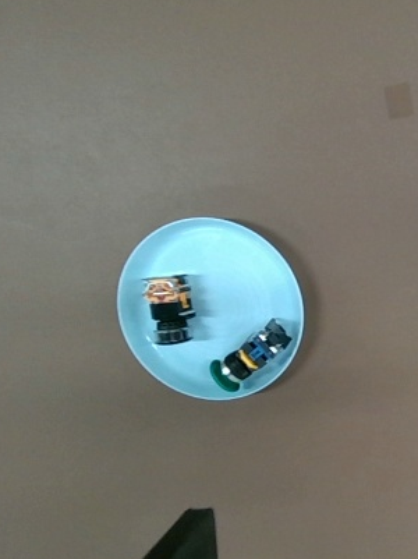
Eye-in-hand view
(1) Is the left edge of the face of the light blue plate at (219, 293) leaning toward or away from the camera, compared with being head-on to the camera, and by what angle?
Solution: 20 degrees away from the camera.
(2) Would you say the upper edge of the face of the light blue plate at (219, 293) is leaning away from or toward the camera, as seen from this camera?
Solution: Toward the camera.
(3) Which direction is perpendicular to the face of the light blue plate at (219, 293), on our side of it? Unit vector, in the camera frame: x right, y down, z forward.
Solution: [-0.36, 0.16, -0.92]
